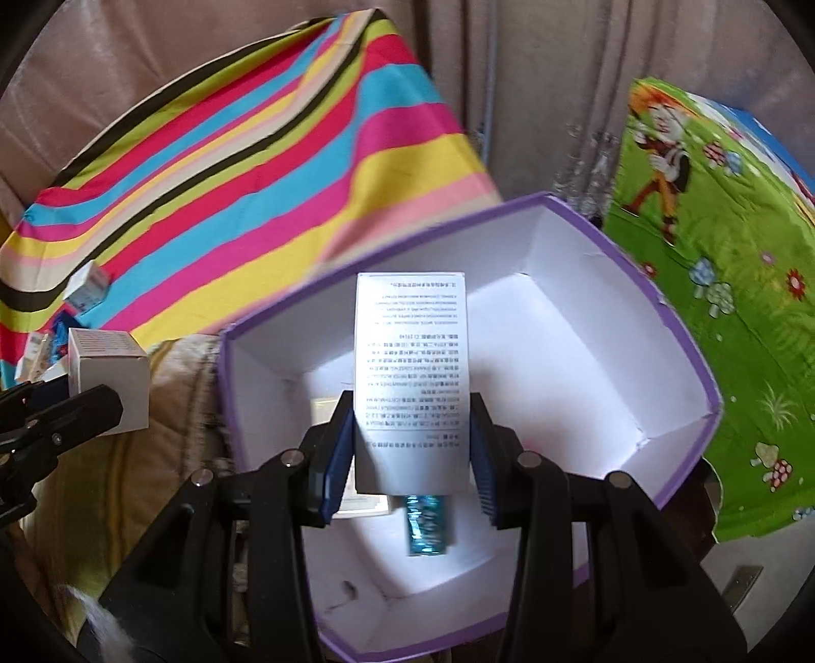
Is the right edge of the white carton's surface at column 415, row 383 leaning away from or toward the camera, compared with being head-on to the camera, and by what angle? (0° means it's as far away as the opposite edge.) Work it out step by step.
Normal (right, down, forward): x=-0.04, y=-0.19, z=-0.98
Result: Toward by 1°
